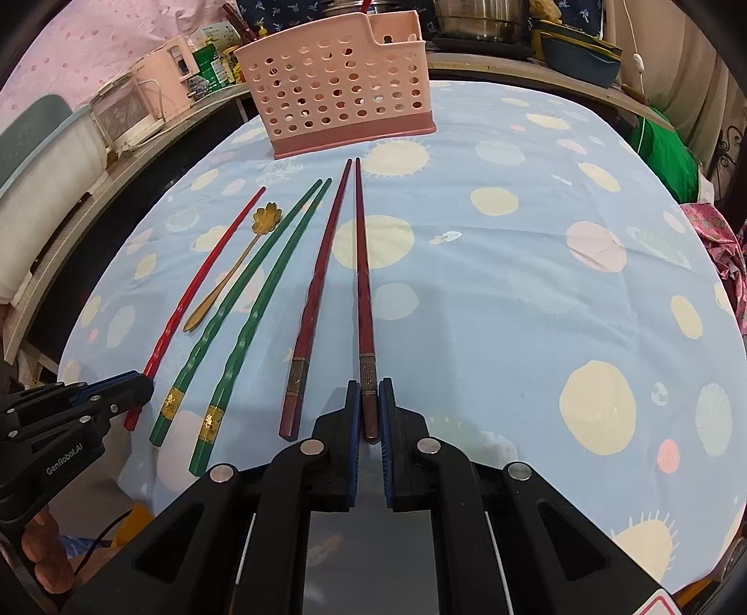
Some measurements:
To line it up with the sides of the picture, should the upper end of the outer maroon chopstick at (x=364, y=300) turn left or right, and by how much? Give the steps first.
Ends: upper (x=357, y=158); lower (x=372, y=443)
Result: turn it 3 deg right
